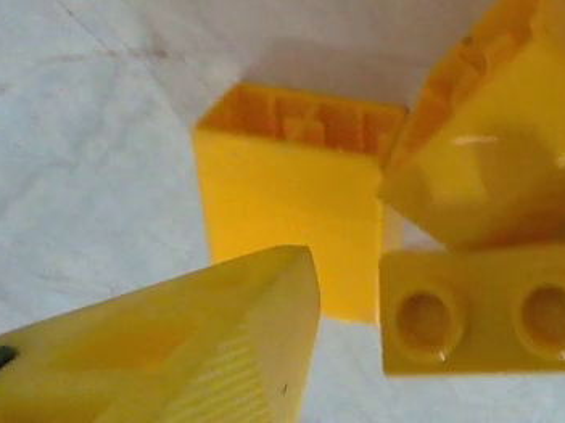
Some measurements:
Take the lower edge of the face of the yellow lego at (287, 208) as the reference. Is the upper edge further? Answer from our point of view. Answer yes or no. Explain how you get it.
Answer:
Normal (right, down, forward): (-0.39, 0.63, -0.67)
Result: no
